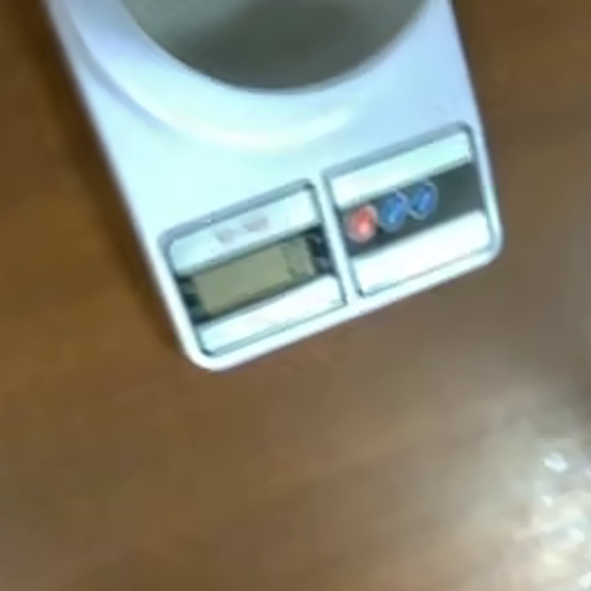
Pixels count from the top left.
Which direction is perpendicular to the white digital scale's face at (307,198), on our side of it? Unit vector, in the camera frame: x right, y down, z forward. [0.25, 0.16, -0.95]
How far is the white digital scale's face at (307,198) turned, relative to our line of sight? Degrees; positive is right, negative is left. 16
